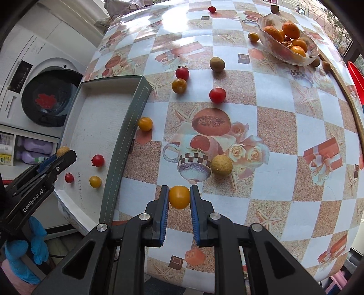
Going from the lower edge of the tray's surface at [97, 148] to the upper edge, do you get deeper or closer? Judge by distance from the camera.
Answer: deeper
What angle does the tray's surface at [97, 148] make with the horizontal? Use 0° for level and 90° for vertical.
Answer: 1°
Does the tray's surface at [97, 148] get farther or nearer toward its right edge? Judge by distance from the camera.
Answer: nearer
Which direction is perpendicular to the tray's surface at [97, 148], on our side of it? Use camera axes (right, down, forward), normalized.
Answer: x=-0.27, y=-0.17, z=-0.95
